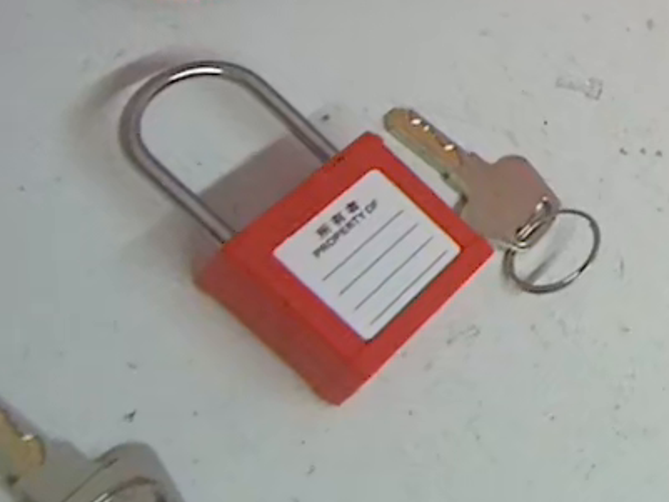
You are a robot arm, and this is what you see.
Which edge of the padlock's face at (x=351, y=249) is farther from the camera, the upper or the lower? the upper edge
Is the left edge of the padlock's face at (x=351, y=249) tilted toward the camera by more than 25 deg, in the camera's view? no
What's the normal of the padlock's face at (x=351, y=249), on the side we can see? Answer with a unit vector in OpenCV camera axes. (0.26, -0.32, -0.91)
